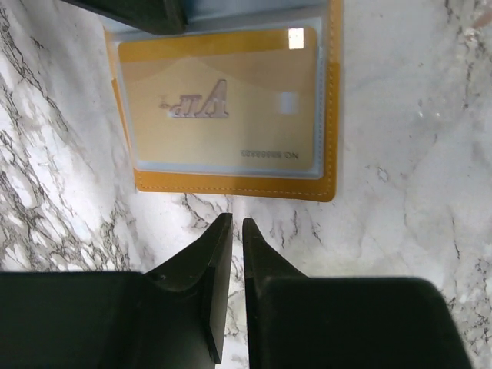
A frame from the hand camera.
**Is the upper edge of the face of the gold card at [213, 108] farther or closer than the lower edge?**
closer

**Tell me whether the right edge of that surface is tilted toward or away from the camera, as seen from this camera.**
toward

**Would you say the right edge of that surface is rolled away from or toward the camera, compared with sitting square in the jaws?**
toward

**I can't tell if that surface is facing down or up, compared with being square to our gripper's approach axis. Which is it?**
up

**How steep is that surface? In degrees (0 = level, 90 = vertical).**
6 degrees

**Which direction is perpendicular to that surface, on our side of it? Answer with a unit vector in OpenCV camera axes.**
(-0.29, 0.43, -0.85)

